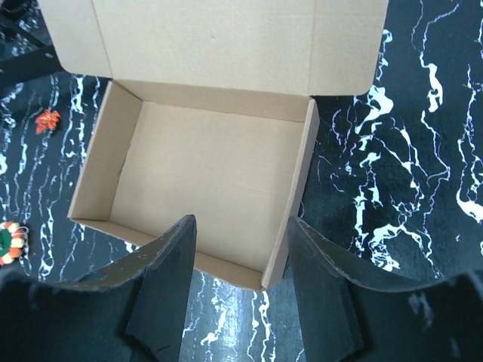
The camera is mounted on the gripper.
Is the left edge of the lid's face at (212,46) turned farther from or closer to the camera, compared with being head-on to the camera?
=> Farther.
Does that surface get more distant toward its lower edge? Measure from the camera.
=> Yes.
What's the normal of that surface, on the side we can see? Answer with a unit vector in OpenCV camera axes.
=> (-0.43, 0.49, -0.76)
